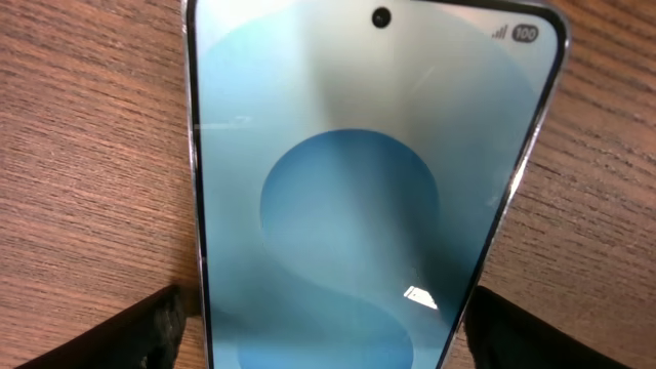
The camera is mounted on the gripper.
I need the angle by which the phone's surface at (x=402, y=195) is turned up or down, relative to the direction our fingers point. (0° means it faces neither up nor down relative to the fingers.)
1 degree down
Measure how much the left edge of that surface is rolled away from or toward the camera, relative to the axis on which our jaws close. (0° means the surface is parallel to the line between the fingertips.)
1 degree toward the camera
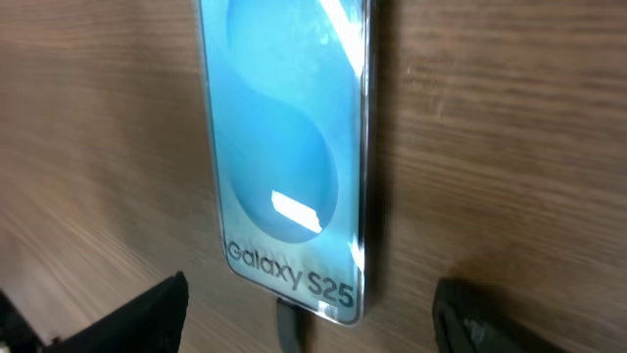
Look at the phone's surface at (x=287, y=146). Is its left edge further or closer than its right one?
further
